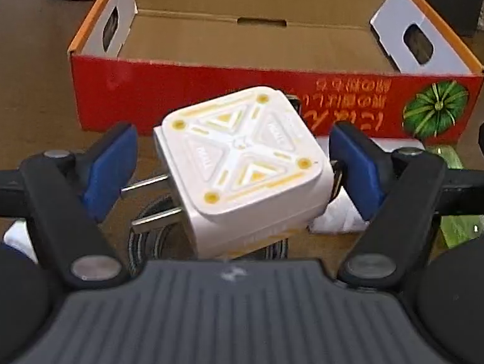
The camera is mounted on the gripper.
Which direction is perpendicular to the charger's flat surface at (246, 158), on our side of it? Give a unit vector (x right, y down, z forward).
[-0.01, -0.58, -0.81]
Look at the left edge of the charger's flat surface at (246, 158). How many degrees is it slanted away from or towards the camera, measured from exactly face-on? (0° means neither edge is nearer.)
1° away
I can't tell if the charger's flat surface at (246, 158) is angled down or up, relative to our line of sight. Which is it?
up
